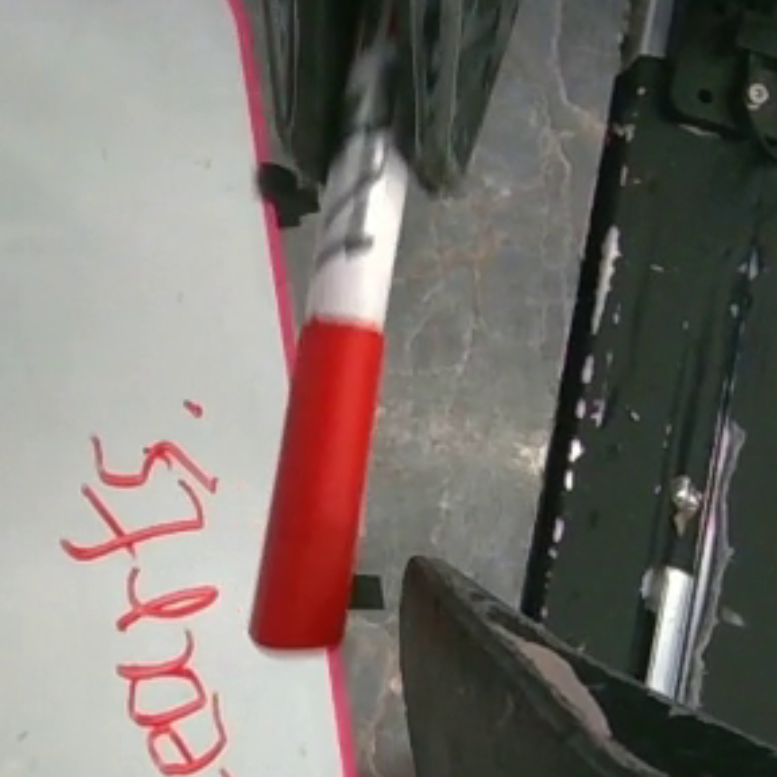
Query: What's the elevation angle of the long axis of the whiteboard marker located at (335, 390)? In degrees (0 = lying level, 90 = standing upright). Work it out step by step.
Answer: Ends: upper (377, 122); lower (293, 652)
Axis, lower to upper (right, down, forward): [0.15, -0.99, 0.07]
Up: [0.28, -0.16, -0.95]
Result: 8°
